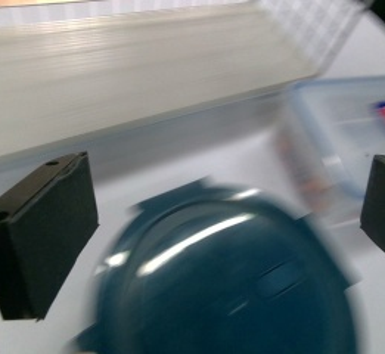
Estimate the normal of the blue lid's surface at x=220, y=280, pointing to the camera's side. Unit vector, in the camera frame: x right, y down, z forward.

(0.17, -0.53, -0.83)

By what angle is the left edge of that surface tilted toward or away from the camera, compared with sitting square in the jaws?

toward by 12°

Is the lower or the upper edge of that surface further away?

upper

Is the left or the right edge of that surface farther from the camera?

right

